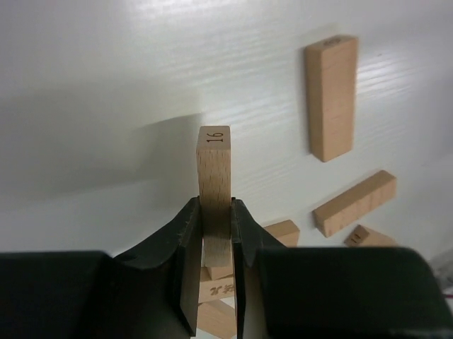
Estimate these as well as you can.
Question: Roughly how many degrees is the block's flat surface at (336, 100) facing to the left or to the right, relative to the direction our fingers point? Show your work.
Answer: Normal (right, down, forward): [0.36, 0.49, -0.79]
Fingers: [0.00, -0.76, 0.65]
Result: 22° right.

